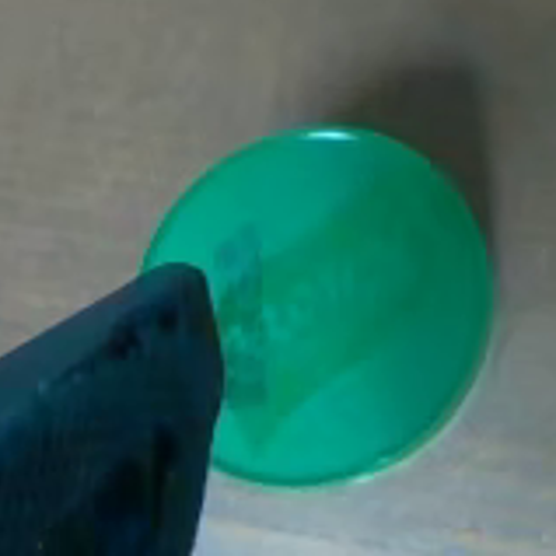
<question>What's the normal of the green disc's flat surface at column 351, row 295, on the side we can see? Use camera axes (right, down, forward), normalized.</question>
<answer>x=-0.04, y=-0.15, z=-0.99</answer>
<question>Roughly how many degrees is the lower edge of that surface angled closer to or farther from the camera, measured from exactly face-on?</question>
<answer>8° closer</answer>
